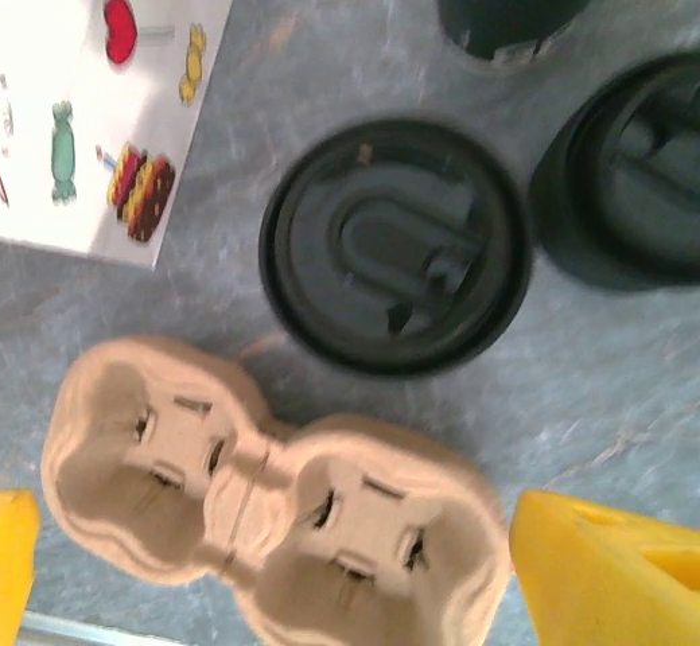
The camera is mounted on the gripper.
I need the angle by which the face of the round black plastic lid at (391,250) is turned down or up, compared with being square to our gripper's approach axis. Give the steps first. Normal (right, down, forward): x=-0.18, y=-0.03, z=-0.98
Fingers: x=-0.13, y=-0.44, z=0.89
Result: up by 28 deg
